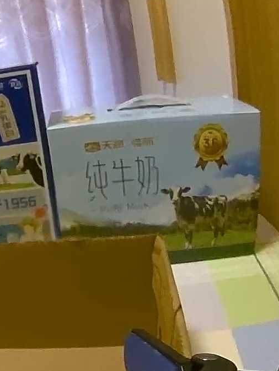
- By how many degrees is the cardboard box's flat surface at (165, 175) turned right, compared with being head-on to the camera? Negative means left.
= 12
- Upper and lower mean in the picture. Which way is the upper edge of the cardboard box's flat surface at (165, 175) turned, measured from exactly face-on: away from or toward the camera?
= toward
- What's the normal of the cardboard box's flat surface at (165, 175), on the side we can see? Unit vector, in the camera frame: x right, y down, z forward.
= x=0.13, y=0.32, z=-0.94
